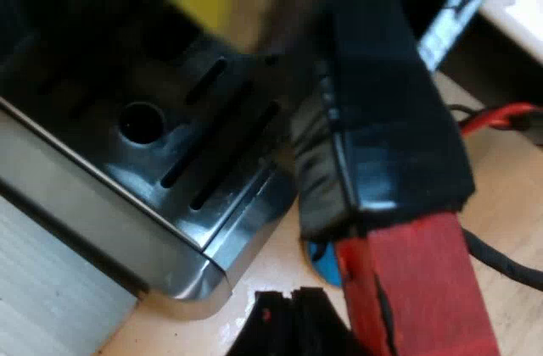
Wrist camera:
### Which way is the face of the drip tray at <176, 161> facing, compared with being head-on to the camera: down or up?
up

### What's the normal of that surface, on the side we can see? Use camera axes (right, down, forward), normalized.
x=0.26, y=-0.26, z=-0.93

